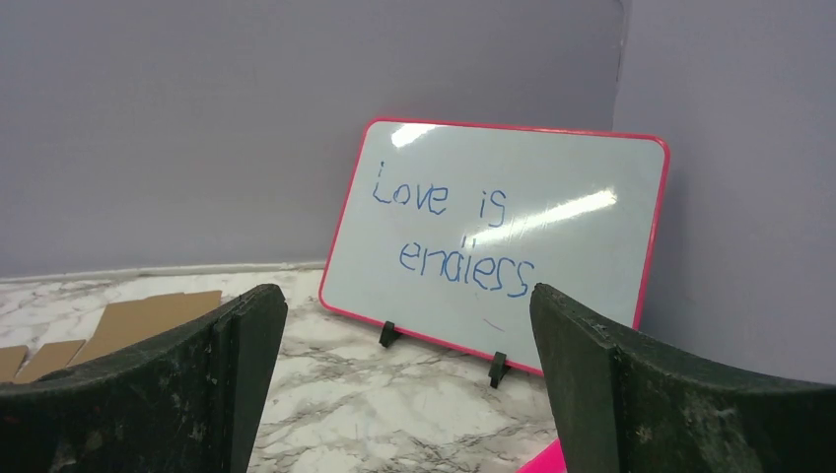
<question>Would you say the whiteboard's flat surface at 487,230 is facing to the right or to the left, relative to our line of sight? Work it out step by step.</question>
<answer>Normal (right, down, forward): (-0.40, -0.22, -0.89)
Result: To the left.</answer>
